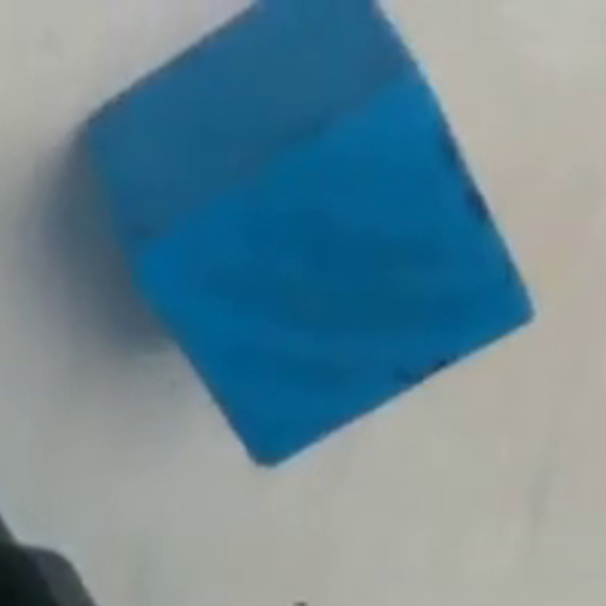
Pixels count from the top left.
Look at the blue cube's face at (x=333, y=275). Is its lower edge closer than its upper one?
no
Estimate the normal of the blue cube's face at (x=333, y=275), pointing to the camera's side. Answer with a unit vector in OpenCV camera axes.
x=0.21, y=0.46, z=-0.86
